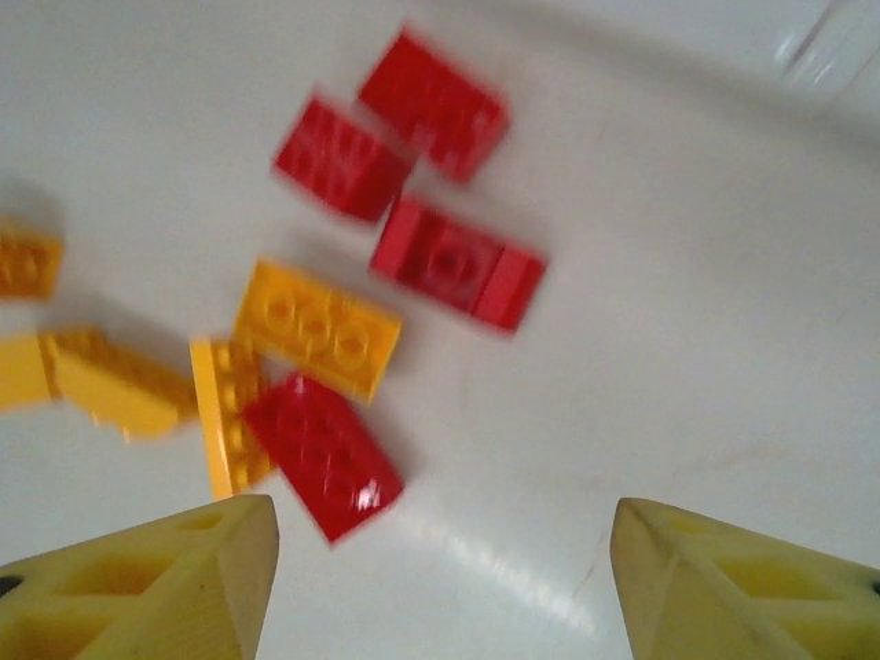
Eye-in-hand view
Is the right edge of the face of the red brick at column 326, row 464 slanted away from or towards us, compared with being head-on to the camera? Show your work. Normal (right, down, forward): (-0.23, 0.06, -0.97)
Result: Towards.
